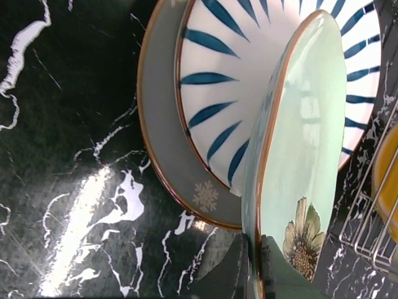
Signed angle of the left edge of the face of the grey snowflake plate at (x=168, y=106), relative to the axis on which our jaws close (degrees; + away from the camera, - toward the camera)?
-43
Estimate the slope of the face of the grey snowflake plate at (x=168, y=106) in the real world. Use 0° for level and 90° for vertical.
8 degrees
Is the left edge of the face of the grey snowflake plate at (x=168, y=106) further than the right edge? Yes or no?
no
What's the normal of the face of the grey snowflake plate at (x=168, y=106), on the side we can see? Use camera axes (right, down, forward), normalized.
(0.54, 0.21, -0.81)
